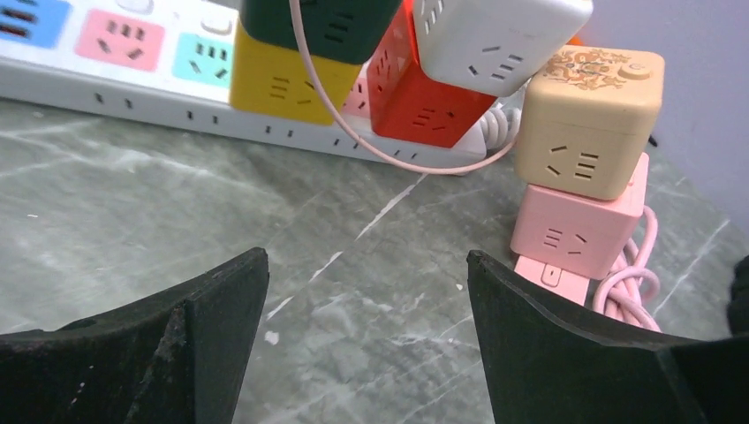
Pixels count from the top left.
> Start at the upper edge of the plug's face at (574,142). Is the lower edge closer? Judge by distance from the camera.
No.
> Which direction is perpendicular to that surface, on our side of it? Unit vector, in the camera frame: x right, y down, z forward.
(-0.47, 0.66, -0.59)
